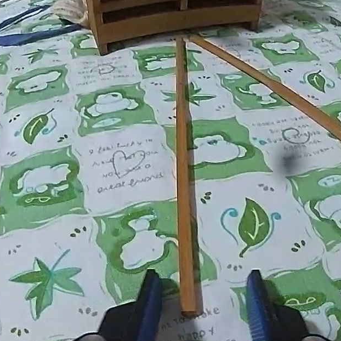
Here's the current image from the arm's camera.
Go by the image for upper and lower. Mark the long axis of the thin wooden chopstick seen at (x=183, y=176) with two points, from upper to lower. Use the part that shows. (x=180, y=36) and (x=188, y=316)
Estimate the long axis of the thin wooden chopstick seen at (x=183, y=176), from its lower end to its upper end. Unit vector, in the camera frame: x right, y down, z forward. x=0.00, y=-0.76, z=0.65
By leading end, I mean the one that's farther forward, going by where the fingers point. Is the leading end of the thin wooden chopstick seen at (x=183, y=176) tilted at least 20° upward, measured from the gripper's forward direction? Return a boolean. true
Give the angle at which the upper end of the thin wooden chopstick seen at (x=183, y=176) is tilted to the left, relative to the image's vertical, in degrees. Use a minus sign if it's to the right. 2
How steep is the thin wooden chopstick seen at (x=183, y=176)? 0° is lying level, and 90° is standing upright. 0°
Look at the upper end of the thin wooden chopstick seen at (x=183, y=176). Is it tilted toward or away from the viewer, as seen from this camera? away
